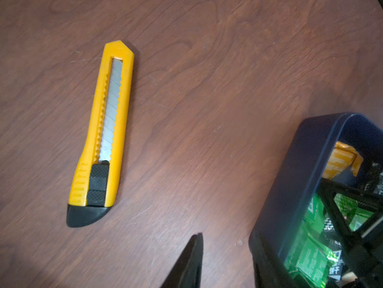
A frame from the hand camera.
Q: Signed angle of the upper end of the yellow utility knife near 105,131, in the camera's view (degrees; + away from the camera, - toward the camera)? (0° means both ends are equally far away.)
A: -2
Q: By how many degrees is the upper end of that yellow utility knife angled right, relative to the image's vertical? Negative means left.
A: 10
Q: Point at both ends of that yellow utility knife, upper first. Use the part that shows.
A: 122,41 and 89,226
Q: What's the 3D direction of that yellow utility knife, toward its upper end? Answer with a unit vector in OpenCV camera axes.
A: [0.17, -0.98, -0.01]
